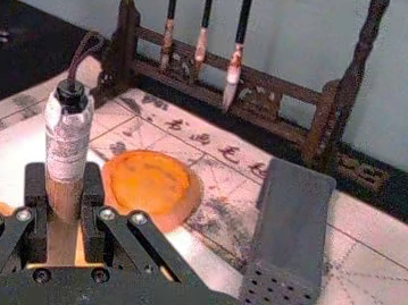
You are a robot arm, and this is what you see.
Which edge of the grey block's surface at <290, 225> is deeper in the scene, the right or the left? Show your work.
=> Normal (right, down, forward): [0.14, -0.77, -0.62]
Result: right
